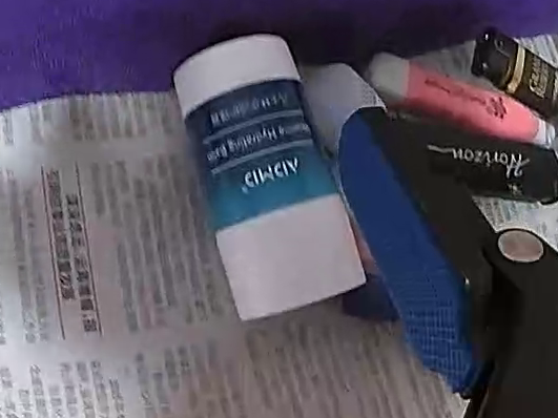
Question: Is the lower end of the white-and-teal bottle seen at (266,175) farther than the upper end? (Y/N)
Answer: N

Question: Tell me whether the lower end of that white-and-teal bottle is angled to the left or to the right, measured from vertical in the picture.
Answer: Right

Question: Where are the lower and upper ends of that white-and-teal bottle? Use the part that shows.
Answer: (303,309) and (226,41)

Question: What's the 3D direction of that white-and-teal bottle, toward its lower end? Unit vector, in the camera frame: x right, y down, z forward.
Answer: x=0.28, y=0.95, z=-0.11

